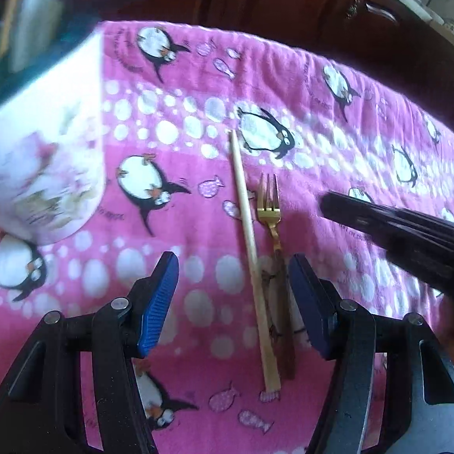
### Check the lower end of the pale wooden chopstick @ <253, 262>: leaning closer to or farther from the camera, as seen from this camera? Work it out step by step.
Ends: lower <272, 391>; upper <231, 131>
Axis, upper to lower (right, down, forward): x=0.11, y=0.92, z=-0.36
Result: closer

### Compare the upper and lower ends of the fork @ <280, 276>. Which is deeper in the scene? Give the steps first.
Ends: upper <264, 173>; lower <290, 379>
Axis, lower to upper (right, down, forward): x=-0.07, y=-0.92, z=0.38
Result: upper

